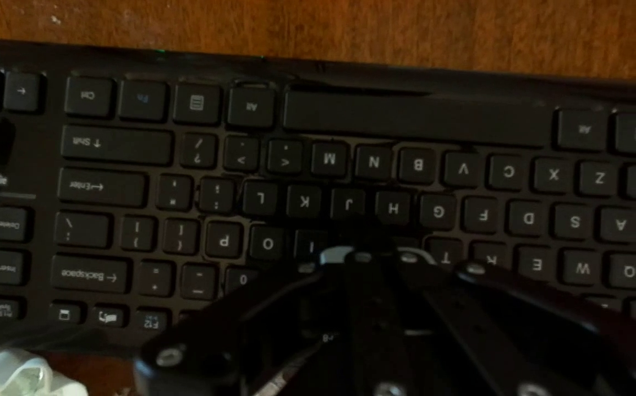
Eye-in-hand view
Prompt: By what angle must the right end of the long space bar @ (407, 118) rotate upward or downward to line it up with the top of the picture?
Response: turn it up by 3 degrees

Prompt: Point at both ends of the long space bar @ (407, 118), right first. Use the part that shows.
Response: (552, 126) and (284, 112)

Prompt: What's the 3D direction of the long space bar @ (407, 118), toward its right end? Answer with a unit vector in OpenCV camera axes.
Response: x=1.00, y=0.06, z=0.06

